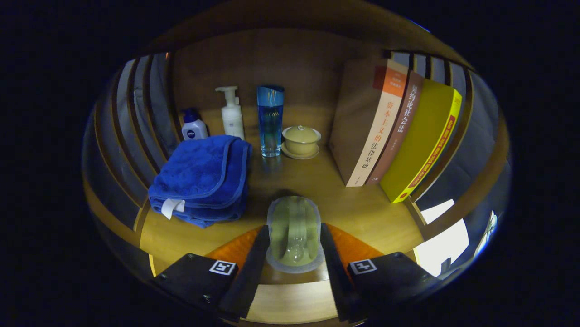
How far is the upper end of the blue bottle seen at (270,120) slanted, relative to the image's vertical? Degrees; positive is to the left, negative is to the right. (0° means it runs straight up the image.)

0

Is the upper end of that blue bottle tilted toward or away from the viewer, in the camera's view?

toward the viewer

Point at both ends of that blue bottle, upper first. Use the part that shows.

(271,85) and (270,156)

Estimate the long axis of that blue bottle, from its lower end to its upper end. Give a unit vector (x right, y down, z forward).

x=0.07, y=-0.70, z=-0.71

